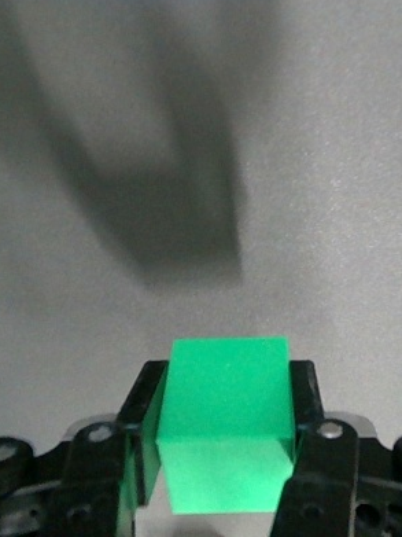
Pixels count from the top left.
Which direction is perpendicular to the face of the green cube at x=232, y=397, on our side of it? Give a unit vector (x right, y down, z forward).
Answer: (-0.06, -0.77, -0.63)
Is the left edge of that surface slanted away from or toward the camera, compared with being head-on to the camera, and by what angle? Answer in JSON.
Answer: {"direction": "away", "degrees": 2}
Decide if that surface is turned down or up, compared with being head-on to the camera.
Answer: Up.
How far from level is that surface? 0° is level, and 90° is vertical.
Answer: 90 degrees.
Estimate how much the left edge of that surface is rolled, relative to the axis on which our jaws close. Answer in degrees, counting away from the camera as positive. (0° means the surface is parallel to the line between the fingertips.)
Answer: -2
